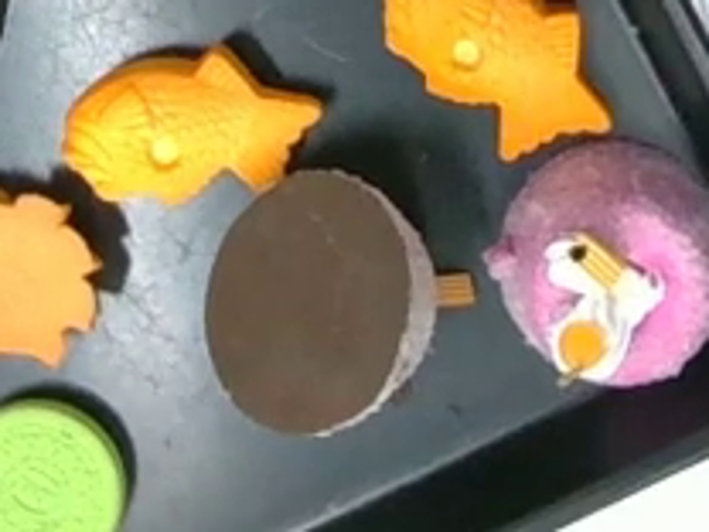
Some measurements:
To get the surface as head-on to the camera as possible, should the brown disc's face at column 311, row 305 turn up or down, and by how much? turn it down by 4 deg
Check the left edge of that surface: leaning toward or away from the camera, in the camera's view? away
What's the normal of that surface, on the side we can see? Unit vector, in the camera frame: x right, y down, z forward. (-0.50, -0.07, -0.86)
